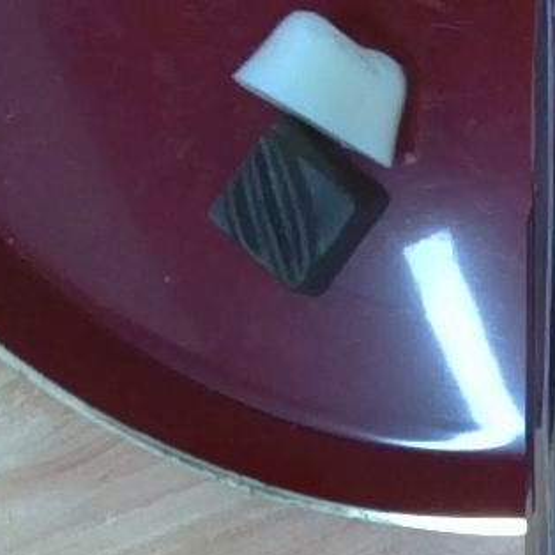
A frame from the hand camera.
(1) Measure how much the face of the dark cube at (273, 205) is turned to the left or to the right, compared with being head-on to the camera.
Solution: To the left by 14 deg.
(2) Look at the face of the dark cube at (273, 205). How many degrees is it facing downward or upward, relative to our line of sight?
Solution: Downward by 1 deg.
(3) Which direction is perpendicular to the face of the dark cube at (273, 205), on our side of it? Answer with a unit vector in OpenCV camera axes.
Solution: x=-0.23, y=0.07, z=-0.97
